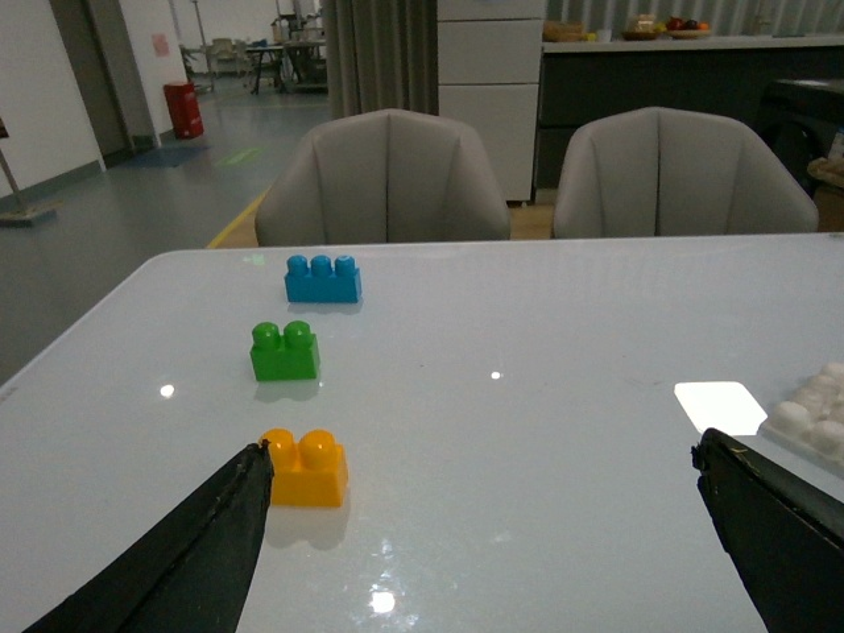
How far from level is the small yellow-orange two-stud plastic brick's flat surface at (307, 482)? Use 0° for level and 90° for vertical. 85°.
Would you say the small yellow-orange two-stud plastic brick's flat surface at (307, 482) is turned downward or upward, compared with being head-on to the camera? Down.
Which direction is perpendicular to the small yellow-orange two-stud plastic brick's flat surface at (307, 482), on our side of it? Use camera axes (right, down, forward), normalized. [-0.04, 0.40, -0.92]
